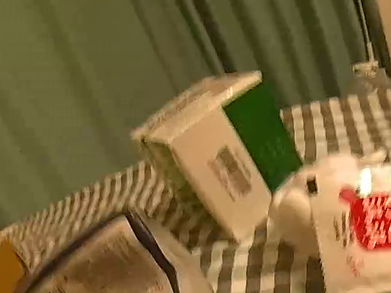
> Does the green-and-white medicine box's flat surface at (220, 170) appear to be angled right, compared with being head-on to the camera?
yes
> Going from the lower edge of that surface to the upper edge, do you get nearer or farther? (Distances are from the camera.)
nearer
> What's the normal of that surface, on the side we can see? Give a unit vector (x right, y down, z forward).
(0.39, 0.09, -0.91)
